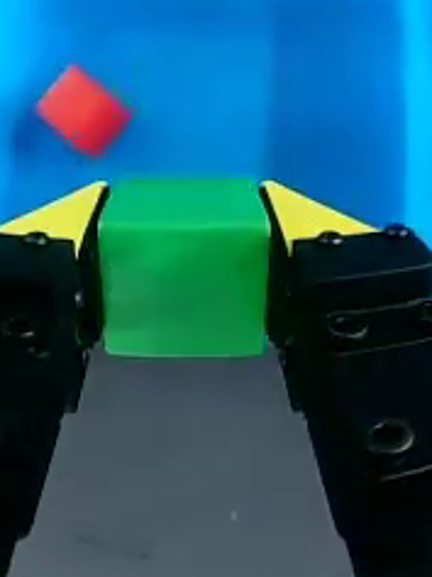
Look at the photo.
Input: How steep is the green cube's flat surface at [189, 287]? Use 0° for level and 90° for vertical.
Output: 28°.
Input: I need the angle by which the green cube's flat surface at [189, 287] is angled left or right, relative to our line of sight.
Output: Right by 1°.
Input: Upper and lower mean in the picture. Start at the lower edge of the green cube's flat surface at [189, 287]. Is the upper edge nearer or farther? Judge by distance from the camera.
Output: Nearer.
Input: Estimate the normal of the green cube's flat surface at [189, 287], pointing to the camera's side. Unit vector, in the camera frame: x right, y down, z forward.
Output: (0.07, 0.45, -0.89)
